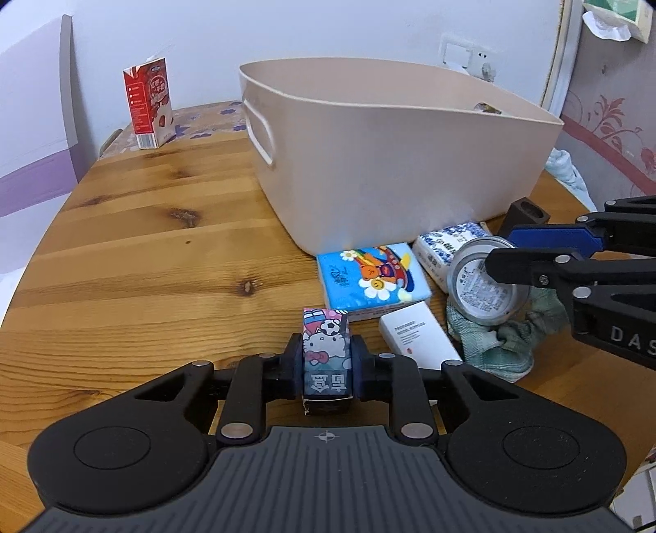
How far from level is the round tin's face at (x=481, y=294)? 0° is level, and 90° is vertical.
60 degrees.
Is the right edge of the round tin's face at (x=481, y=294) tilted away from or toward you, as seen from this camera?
Toward me.
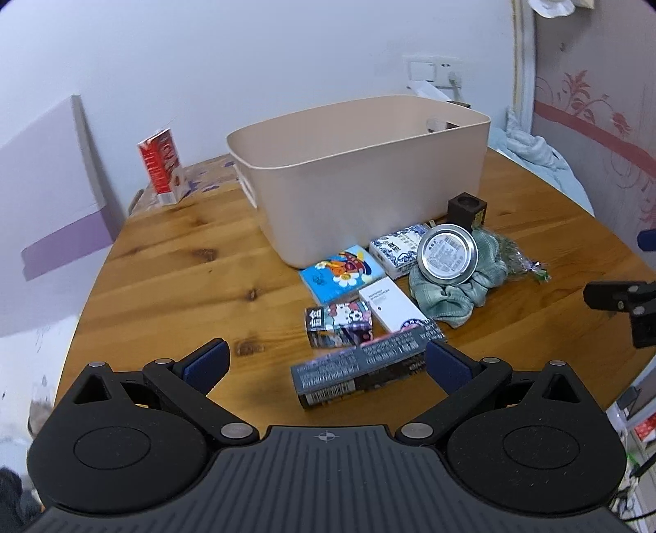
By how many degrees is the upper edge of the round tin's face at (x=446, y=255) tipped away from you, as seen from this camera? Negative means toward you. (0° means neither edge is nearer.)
6
